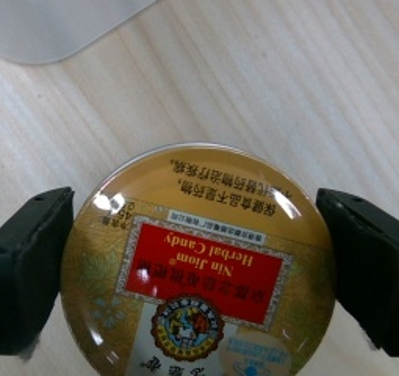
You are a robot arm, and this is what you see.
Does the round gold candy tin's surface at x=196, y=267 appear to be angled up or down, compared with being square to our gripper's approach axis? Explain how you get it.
Normal (right, down, forward): (0.12, 0.05, -0.99)
Fingers: (-0.10, -0.31, 0.95)
Result: Up.
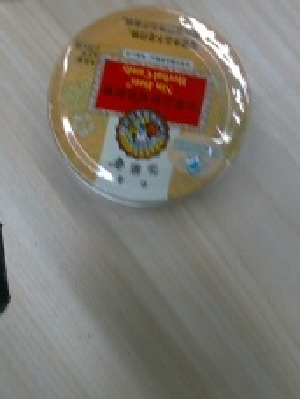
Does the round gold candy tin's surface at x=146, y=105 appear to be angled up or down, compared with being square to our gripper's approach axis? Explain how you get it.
Normal (right, down, forward): (0.01, -0.10, -0.99)
Fingers: (0.00, -0.28, 0.96)
Result: Up.
